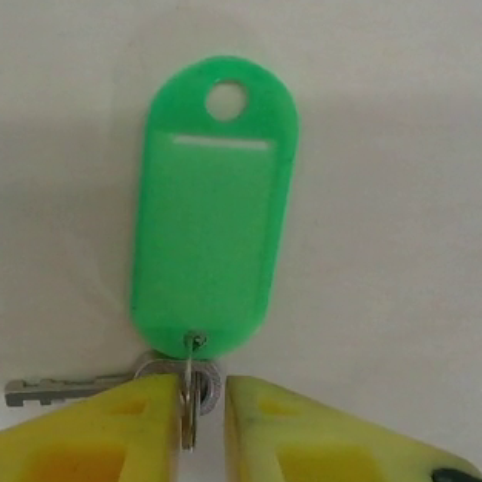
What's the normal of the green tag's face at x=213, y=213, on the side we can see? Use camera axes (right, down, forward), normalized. (0.19, 0.44, -0.88)
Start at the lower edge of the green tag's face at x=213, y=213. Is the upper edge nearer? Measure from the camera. Yes.
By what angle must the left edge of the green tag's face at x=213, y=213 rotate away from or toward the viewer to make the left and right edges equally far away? Turn it away from the viewer by 10 degrees.
